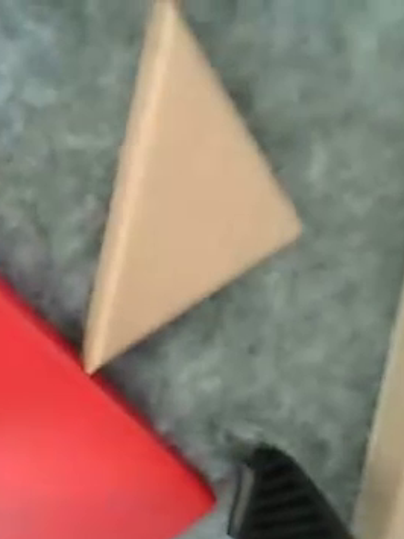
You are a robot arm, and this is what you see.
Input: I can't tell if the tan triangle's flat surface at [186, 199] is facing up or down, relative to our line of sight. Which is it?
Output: down
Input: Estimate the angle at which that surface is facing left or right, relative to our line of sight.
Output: 17° right
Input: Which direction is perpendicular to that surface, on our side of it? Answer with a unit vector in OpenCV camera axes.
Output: x=0.30, y=0.38, z=-0.87
